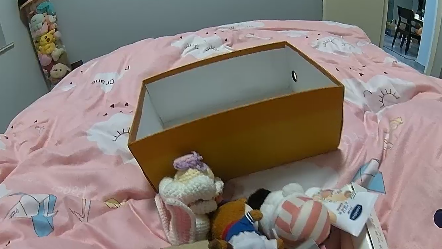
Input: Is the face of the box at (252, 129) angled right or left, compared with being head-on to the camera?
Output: right
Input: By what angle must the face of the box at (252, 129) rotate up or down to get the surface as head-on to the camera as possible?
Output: turn it 34° up
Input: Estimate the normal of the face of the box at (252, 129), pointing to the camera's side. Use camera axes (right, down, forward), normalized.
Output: x=0.15, y=0.53, z=-0.84
